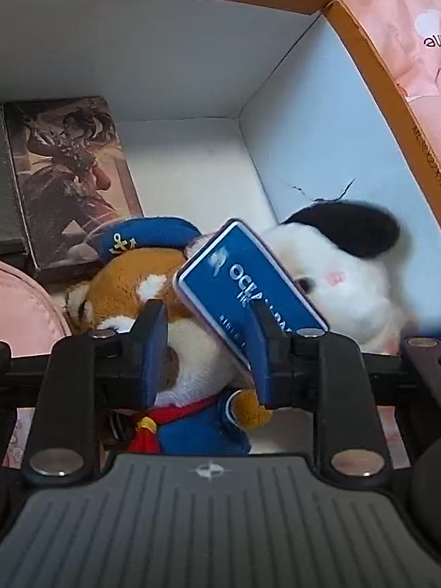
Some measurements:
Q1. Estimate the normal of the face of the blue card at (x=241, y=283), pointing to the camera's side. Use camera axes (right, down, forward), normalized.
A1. (0.50, -0.13, -0.86)

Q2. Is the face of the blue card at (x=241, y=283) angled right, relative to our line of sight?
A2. Yes

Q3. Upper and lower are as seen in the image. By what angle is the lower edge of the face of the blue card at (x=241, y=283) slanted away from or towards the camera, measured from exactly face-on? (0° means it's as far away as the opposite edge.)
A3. 10° towards the camera

